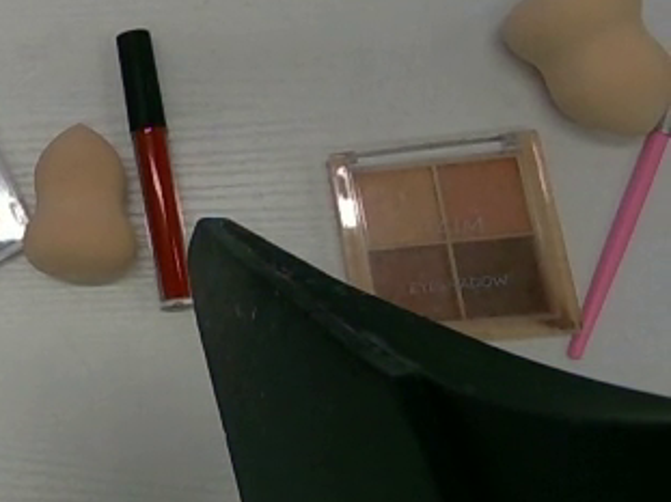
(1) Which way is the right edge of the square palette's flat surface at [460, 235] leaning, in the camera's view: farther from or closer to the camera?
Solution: Farther.
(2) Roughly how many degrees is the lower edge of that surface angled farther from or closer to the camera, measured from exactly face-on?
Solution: 6 degrees closer.
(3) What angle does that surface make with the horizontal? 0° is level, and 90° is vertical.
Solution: 0 degrees.
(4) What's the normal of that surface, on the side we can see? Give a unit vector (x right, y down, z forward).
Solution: [0.16, -0.07, -0.98]
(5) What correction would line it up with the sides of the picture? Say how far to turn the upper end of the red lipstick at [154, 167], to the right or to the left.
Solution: Turn it 9 degrees right.
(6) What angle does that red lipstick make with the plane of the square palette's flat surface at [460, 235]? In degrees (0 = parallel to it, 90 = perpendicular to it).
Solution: 2 degrees.
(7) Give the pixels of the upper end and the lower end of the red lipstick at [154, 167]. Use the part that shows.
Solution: [132, 30] and [177, 308]
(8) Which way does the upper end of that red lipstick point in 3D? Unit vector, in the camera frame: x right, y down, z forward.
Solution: [-0.16, -0.99, 0.01]
